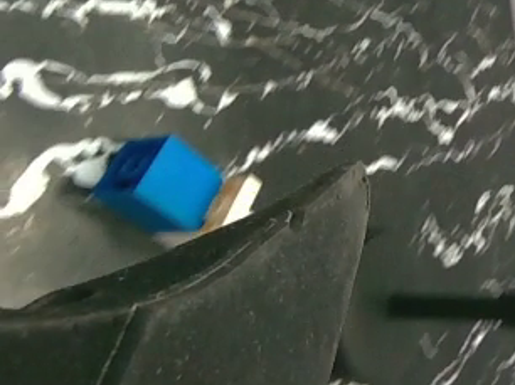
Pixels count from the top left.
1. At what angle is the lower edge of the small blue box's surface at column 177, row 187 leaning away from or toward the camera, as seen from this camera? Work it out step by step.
Normal (right, down, forward): x=0.69, y=-0.04, z=-0.72
Result: 3° toward the camera
